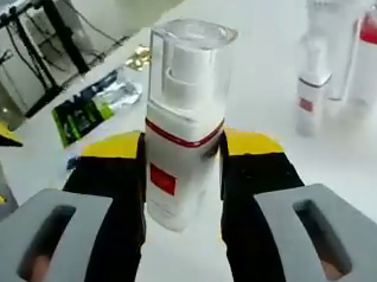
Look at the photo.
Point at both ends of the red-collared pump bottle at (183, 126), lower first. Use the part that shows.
(167, 229) and (198, 20)

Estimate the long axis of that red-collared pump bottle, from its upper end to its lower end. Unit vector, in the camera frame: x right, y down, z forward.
[-0.12, 0.75, 0.65]

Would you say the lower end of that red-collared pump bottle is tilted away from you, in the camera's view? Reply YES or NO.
YES

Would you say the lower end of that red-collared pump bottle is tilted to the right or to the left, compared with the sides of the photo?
left

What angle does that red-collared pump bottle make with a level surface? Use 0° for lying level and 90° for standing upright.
64°

